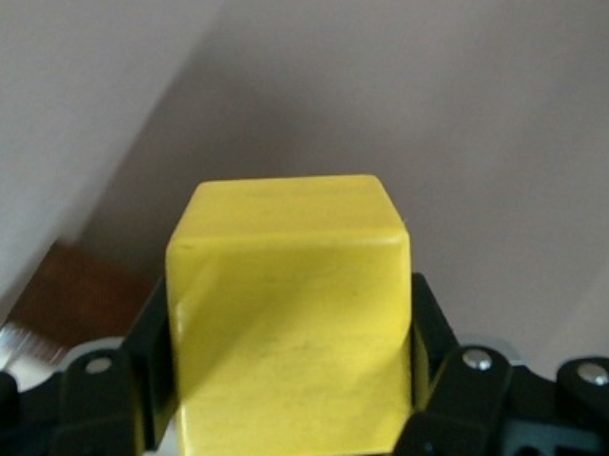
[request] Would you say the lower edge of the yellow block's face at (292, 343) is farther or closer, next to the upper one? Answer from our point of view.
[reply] Farther.
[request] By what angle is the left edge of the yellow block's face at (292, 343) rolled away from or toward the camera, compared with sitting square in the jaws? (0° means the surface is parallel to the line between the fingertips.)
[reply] 5 degrees toward.
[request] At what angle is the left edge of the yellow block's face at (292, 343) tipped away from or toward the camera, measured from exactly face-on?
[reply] 2 degrees toward.
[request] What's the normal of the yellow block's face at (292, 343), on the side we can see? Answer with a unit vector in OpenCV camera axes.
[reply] x=0.05, y=0.31, z=-0.95
